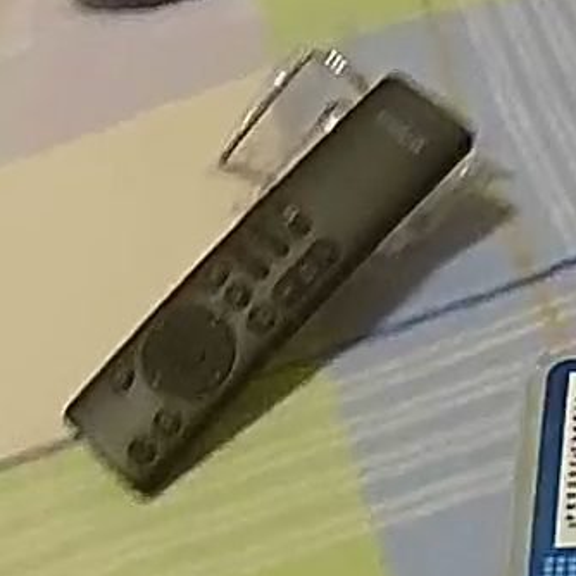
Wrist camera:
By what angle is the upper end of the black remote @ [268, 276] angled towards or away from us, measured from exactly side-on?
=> away by 8°
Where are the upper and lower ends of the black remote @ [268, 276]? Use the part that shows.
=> [442, 101] and [102, 457]
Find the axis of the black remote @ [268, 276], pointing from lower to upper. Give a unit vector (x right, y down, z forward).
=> x=0.69, y=-0.71, z=0.14
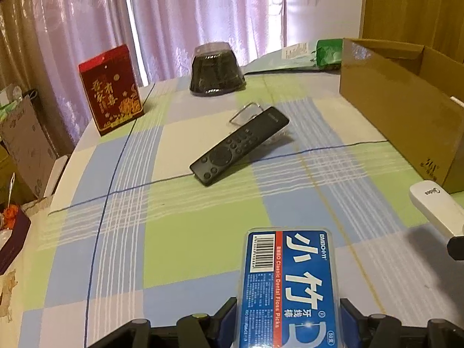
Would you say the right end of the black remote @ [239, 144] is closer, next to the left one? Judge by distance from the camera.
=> nope
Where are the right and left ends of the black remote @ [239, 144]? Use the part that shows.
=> [284, 113] and [195, 178]
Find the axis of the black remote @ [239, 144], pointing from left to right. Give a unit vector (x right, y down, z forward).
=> x=0.77, y=-0.61, z=0.21
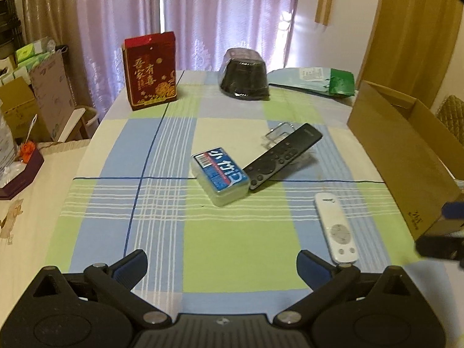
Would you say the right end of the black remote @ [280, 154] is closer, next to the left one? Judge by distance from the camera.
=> nope
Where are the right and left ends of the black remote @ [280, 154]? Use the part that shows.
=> [316, 127] and [244, 182]
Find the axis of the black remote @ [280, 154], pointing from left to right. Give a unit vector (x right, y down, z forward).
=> x=0.78, y=-0.59, z=0.21
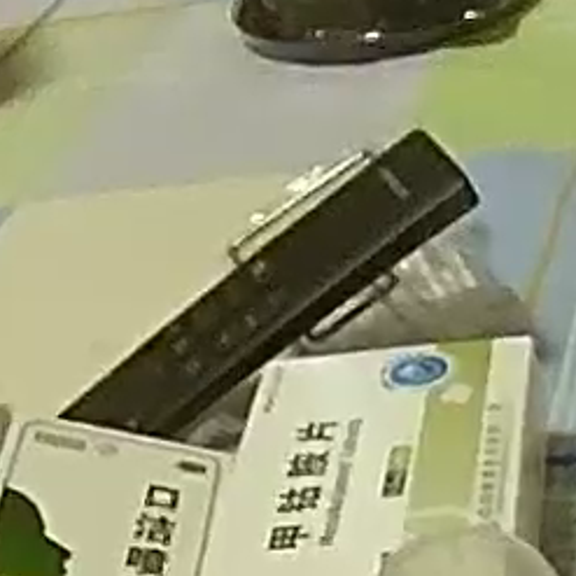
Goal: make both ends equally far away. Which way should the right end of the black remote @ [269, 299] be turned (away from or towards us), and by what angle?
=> 0°
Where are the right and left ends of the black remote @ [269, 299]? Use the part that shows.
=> [452, 155] and [91, 449]
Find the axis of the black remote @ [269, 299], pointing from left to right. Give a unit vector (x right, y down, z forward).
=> x=0.78, y=-0.63, z=0.01
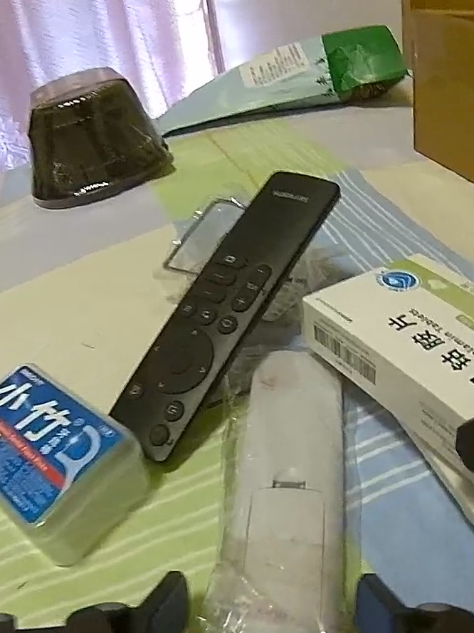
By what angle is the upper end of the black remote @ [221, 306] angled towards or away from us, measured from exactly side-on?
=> away by 21°
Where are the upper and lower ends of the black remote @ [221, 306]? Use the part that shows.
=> [317, 169] and [132, 449]
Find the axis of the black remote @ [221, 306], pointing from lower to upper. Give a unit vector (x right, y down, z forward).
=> x=0.51, y=-0.80, z=0.32
